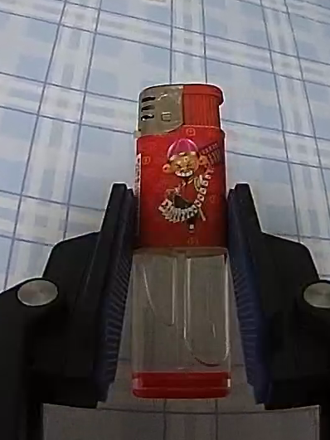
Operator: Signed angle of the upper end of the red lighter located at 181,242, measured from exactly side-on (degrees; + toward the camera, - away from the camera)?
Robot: -12
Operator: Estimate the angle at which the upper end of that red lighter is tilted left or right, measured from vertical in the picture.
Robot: 1° left
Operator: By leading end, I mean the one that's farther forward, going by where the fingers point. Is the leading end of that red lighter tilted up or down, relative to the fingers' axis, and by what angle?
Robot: 44° up
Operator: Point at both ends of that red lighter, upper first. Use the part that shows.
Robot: 179,84 and 183,398
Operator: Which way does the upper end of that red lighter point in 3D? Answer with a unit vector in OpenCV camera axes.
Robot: (0.00, -0.97, 0.24)
